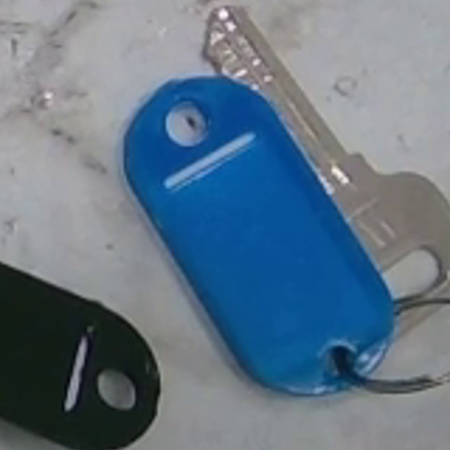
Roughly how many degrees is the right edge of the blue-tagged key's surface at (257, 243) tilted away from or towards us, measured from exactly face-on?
away by 23°

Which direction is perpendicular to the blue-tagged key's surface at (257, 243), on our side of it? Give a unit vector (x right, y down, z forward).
x=0.37, y=-0.10, z=-0.92

